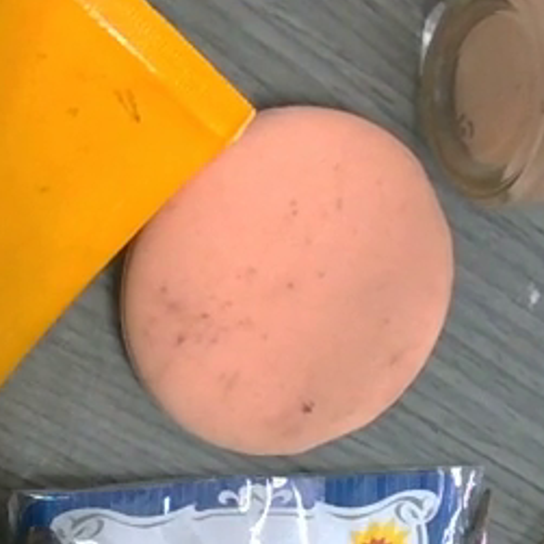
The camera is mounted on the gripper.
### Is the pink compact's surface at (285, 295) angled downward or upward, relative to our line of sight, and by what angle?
Downward by 13°

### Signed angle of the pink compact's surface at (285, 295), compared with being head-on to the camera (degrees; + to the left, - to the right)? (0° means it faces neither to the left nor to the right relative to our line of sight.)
-27

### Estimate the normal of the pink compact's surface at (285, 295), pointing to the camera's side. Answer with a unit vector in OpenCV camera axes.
x=0.43, y=0.17, z=-0.89

